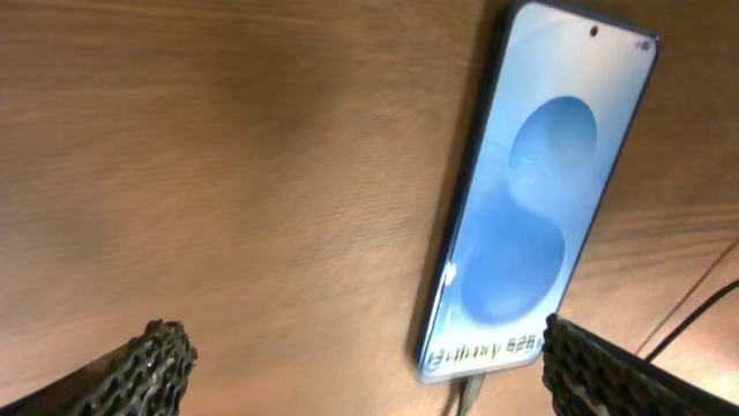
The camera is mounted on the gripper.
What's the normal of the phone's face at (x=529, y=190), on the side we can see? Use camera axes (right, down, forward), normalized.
x=0.35, y=0.37, z=-0.86

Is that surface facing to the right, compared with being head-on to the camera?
yes

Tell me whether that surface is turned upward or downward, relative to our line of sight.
downward

